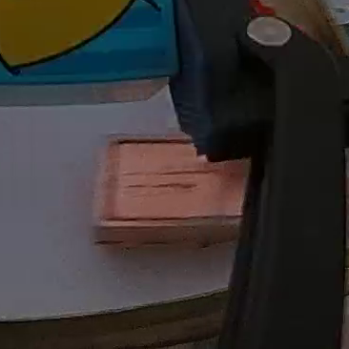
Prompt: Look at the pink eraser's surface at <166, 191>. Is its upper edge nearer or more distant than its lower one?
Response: More distant

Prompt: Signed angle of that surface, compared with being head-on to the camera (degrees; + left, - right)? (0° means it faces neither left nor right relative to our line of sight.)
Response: -2

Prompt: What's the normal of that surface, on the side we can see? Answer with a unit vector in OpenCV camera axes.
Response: x=0.03, y=-0.53, z=-0.85

